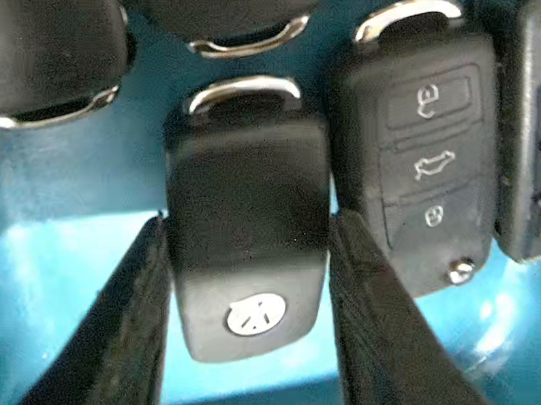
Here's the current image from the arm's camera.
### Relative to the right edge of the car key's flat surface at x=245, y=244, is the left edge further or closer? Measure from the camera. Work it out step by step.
Normal (right, down, forward): [0.18, 0.65, -0.74]
Result: Closer

